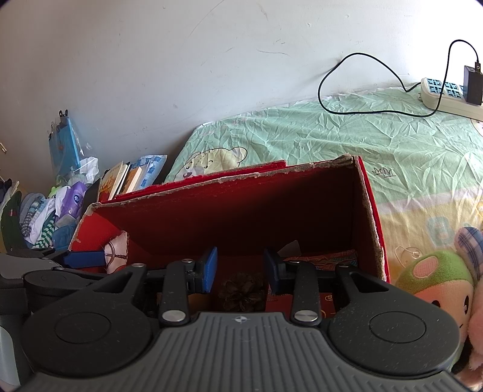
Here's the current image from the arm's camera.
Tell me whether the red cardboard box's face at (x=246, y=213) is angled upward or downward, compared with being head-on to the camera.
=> down
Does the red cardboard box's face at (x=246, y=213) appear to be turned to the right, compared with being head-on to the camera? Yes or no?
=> no
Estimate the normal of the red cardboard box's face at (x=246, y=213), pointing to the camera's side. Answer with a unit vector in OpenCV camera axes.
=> [-0.16, 0.75, -0.64]
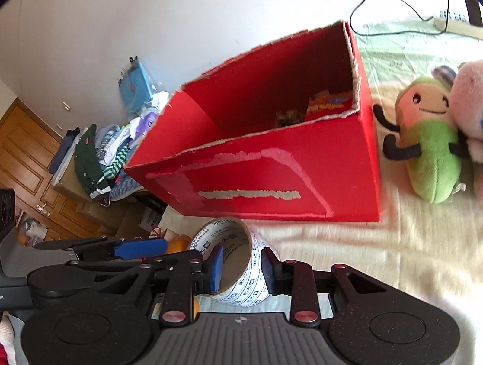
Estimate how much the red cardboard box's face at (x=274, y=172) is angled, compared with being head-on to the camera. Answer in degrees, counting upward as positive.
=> -55
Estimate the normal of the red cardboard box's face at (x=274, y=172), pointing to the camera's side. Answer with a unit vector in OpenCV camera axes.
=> [-0.30, 0.82, -0.48]
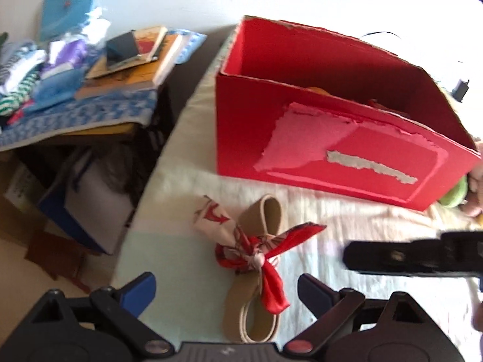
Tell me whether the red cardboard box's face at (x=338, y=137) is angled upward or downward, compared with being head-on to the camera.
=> down
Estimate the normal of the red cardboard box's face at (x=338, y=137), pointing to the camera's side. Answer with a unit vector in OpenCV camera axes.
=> [-0.12, 0.81, -0.58]
